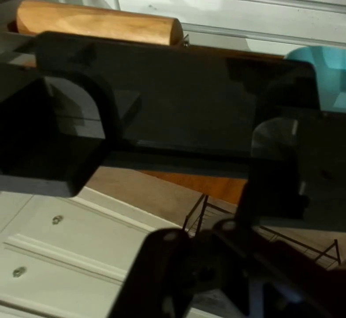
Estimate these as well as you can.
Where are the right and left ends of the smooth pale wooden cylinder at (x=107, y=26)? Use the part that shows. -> (x=183, y=32) and (x=15, y=18)
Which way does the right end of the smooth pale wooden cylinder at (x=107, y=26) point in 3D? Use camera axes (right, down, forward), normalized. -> [0.97, 0.05, -0.24]
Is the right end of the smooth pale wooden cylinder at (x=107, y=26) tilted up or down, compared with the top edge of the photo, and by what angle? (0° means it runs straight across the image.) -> Down by 5 degrees
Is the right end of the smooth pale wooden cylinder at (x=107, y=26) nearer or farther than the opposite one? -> Nearer
